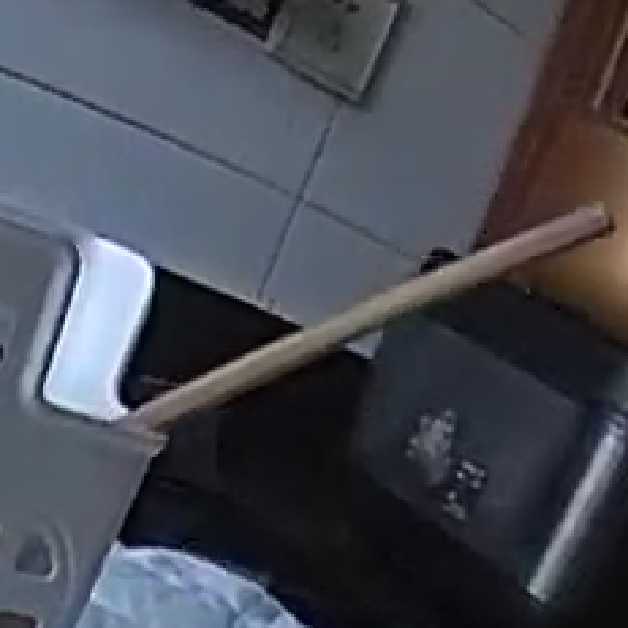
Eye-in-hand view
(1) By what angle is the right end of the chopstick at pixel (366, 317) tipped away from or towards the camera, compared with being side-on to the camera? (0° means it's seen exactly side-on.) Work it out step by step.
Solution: Ends: right (610, 214); left (122, 433)
Axis, left to right (right, down, forward): [0.88, -0.46, -0.04]
Result: 1 degree towards the camera
